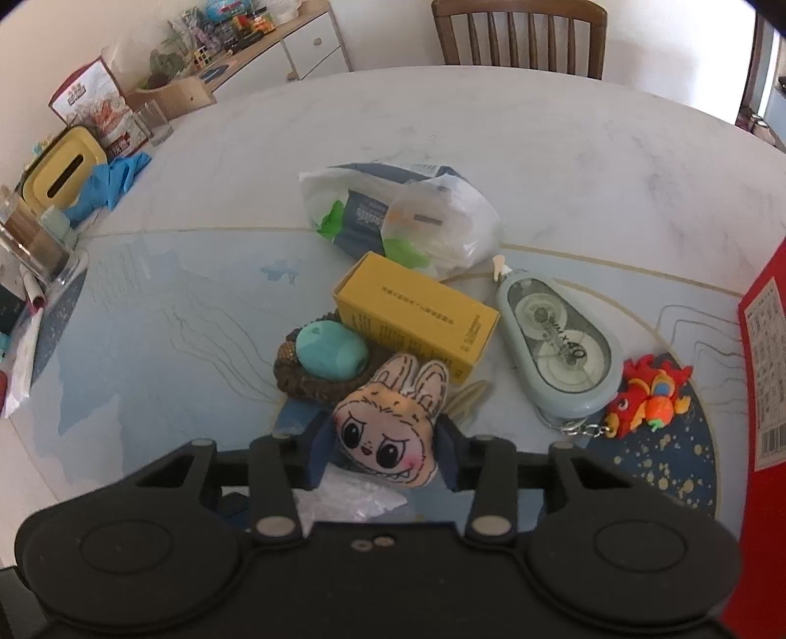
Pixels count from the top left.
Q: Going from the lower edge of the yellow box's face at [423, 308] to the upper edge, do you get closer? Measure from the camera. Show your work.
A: Normal (right, down, forward): [-0.02, -0.42, -0.91]
Result: No.
